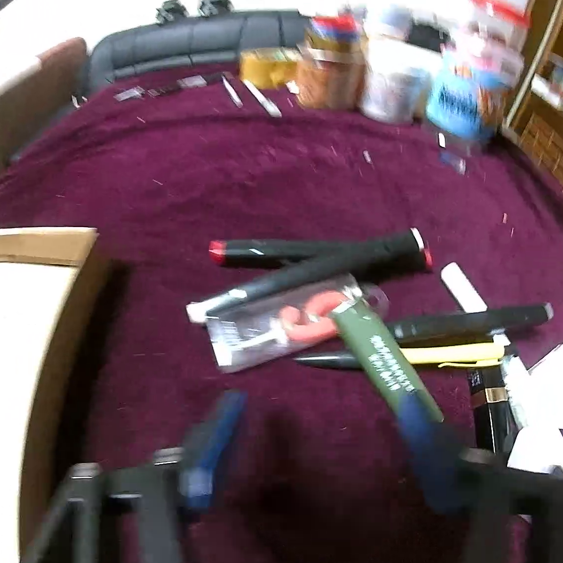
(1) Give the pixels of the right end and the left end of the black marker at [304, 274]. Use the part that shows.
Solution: [422, 240] and [187, 313]
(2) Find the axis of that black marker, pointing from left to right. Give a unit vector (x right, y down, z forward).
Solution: [0.94, -0.30, 0.15]
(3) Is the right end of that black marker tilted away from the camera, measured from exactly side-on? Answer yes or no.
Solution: yes
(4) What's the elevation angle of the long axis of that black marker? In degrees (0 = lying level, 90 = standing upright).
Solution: 4°
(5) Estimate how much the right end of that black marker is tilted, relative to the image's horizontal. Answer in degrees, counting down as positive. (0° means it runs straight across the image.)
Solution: -17
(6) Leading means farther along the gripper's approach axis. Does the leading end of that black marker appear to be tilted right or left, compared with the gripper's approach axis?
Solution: right
